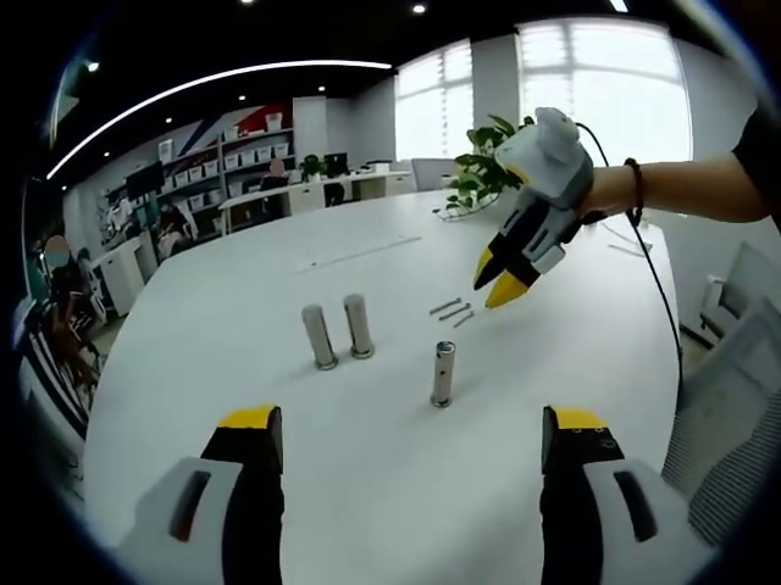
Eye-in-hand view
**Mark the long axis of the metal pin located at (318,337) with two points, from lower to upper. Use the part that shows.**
(328,369) and (309,305)

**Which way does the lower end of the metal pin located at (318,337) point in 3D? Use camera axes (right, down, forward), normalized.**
[0.08, 0.88, 0.47]

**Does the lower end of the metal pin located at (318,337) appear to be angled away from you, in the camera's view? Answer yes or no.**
Yes.

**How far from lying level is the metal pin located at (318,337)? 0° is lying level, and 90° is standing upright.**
89 degrees.

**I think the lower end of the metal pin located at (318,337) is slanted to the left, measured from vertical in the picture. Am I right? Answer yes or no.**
No.

